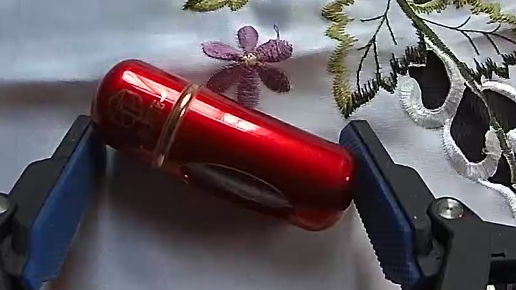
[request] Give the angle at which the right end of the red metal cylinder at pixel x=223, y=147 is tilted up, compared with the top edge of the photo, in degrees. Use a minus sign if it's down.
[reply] -23
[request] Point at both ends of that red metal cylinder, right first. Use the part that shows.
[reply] x=352, y=197 and x=97, y=89
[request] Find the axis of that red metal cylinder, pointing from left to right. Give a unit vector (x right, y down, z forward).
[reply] [0.92, 0.38, 0.10]
